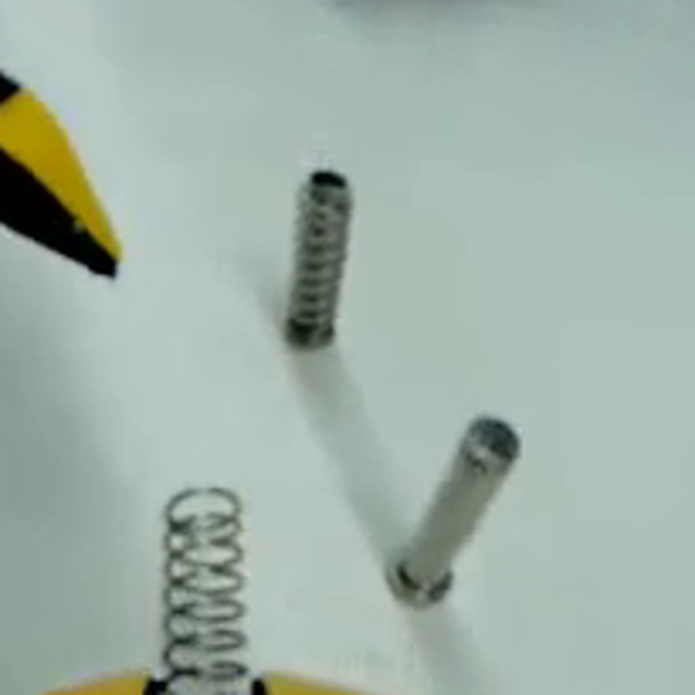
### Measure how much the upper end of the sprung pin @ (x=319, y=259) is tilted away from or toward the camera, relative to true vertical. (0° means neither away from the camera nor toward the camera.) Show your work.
Ends: upper (x=330, y=170); lower (x=306, y=348)
Axis, lower to upper (right, down, forward): x=0.14, y=-0.70, z=-0.70
Up: x=0.15, y=-0.70, z=-0.70
Result: 0 degrees

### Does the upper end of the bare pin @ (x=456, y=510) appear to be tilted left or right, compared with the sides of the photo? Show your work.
Ends: upper (x=502, y=420); lower (x=406, y=599)
Result: right

